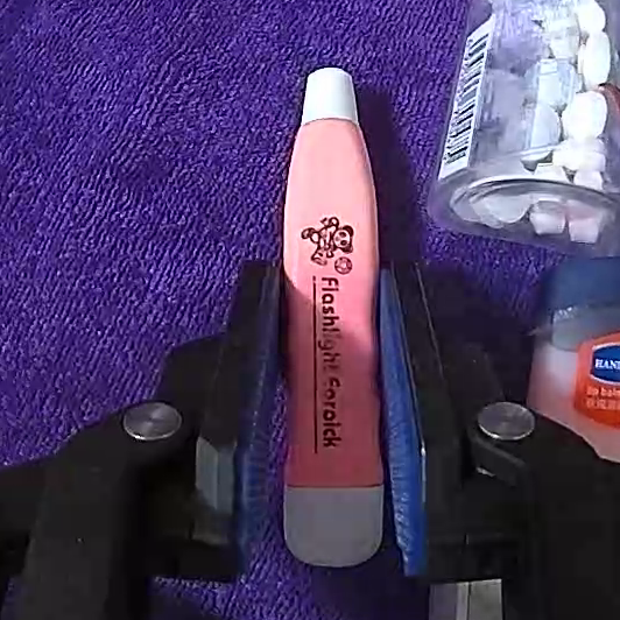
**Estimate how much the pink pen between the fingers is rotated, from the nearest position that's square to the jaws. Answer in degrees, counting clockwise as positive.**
-1

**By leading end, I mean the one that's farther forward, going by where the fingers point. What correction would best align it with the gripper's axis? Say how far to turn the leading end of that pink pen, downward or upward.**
Turn it down by 49°.

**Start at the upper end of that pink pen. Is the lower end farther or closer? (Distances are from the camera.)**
Closer.

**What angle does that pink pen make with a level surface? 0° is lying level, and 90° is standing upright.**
1°.

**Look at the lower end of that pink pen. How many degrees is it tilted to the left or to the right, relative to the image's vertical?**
Right by 1°.

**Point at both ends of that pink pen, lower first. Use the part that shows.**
[335, 565] and [330, 68]

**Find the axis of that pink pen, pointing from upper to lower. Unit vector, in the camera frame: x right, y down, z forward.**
[0.00, 0.99, -0.16]

